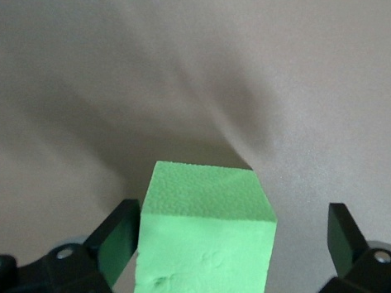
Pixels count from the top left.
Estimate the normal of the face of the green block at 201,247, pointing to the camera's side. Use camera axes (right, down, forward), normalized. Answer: [-0.02, 0.29, -0.96]
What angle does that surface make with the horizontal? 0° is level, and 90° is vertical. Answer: 3°
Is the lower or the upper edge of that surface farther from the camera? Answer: Lower
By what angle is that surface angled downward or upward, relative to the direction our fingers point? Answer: 4° down
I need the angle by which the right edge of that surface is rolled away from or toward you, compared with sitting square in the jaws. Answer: 9° away
